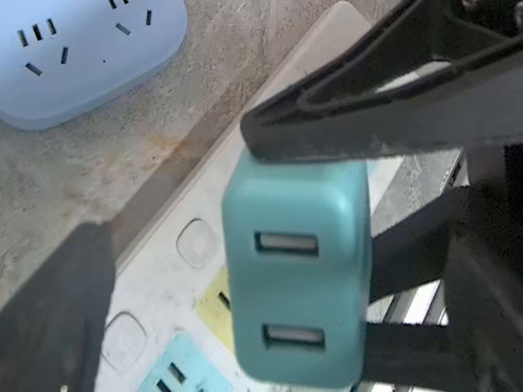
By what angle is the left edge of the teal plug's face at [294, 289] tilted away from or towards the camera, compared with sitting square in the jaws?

away from the camera by 8°

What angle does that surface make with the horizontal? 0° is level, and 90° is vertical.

47°

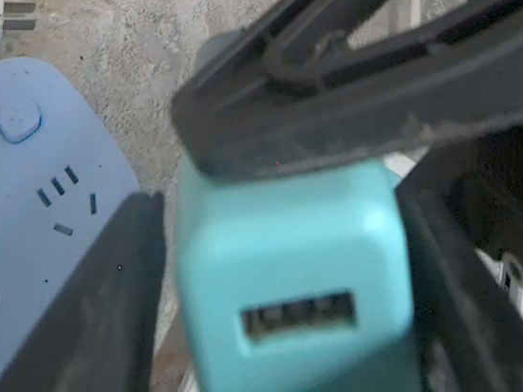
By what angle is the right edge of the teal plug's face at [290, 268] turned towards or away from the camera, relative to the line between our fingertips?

away from the camera by 2°

